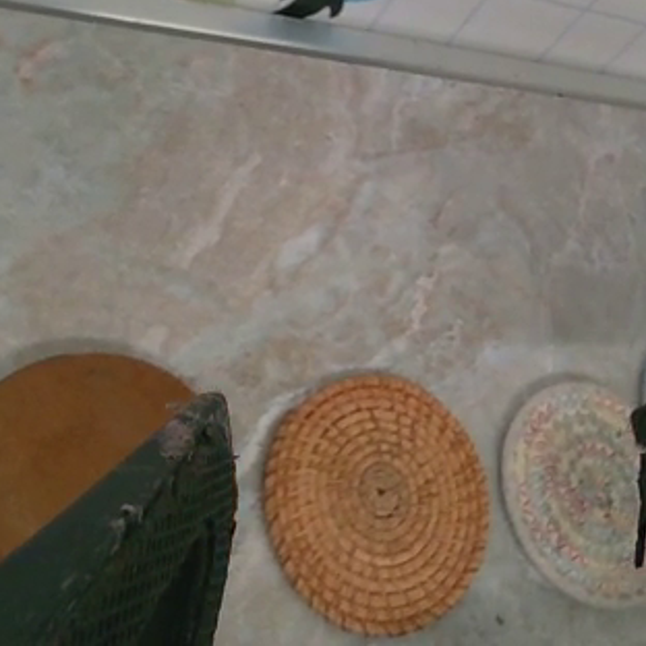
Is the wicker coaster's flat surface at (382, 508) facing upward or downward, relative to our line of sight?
Upward.
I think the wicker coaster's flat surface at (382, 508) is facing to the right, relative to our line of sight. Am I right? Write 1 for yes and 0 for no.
1
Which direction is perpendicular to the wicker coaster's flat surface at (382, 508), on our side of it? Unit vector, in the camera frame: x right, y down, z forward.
[0.37, -0.35, -0.86]
